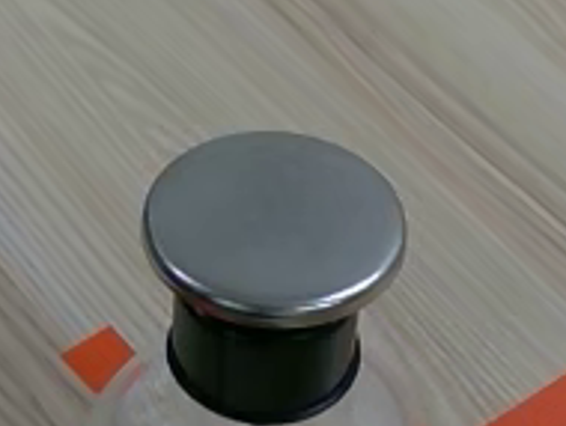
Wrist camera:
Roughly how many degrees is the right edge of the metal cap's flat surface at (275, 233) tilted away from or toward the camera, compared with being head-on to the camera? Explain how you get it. Normal (right, down, forward): x=0.02, y=-0.70, z=-0.71
Result: 1° away from the camera
